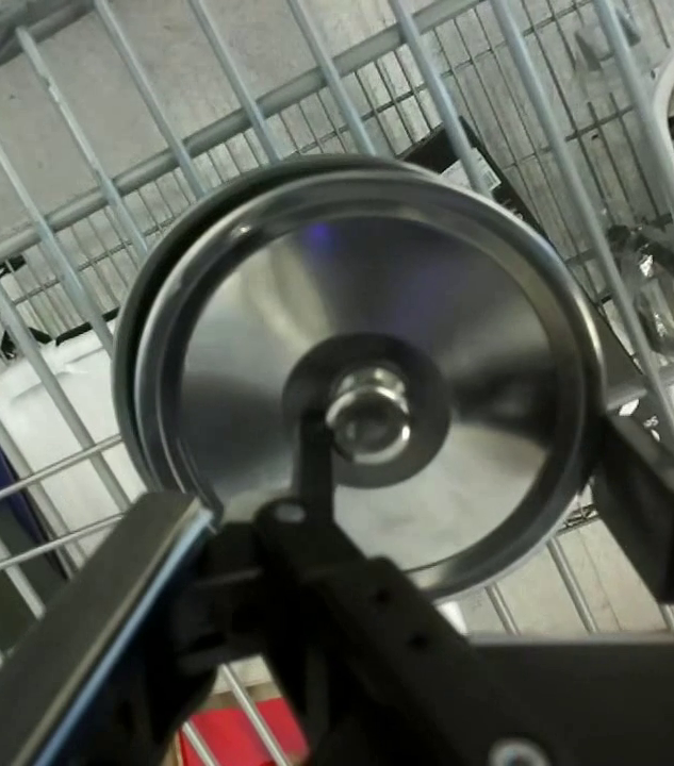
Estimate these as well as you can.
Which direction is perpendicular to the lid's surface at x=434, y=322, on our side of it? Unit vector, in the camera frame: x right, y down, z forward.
x=-0.07, y=0.31, z=-0.95
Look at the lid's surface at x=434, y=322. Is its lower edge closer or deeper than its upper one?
deeper
